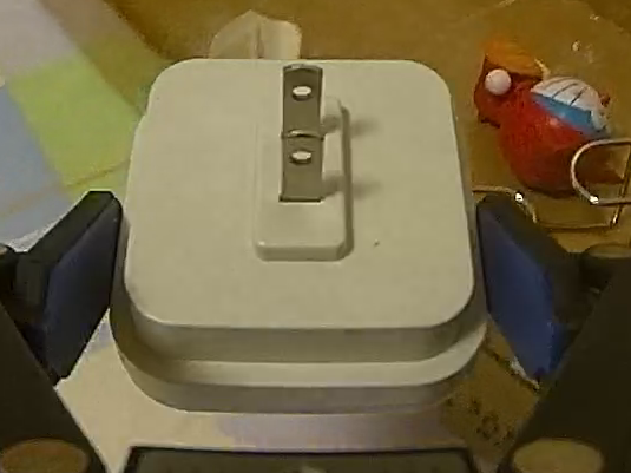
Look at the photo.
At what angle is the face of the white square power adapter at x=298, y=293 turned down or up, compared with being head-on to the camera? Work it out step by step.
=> Normal (right, down, forward): (0.04, -0.51, -0.86)
Result: 27° up.
